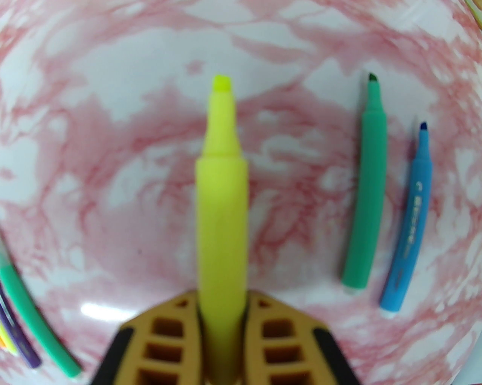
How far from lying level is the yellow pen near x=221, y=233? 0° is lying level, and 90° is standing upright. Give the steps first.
Ends: upper x=221, y=75; lower x=222, y=384
Axis, lower to upper (right, down, forward): x=0.00, y=-1.00, z=0.02
Up: x=0.07, y=0.03, z=-1.00
Result: 3 degrees
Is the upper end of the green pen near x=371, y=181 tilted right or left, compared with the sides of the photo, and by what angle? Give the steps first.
Ends: upper x=372, y=73; lower x=351, y=288
Result: 5 degrees right
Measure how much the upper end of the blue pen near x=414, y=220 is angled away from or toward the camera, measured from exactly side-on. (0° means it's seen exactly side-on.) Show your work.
Ends: upper x=423, y=122; lower x=385, y=315
Axis, lower to upper (right, down, forward): x=0.20, y=-0.98, z=0.00
Result: 1 degree away
